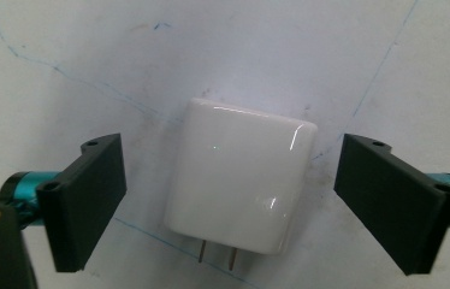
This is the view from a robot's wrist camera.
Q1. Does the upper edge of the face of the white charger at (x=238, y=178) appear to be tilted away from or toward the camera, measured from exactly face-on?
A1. Toward

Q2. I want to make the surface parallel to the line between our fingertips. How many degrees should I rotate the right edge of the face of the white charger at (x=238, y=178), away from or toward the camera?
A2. Turn it away from the camera by 4 degrees

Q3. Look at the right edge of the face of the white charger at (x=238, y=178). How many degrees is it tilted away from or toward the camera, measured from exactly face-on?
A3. Away by 3 degrees

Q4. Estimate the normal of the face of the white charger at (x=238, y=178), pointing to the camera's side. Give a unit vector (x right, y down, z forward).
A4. [0.00, 0.10, -1.00]

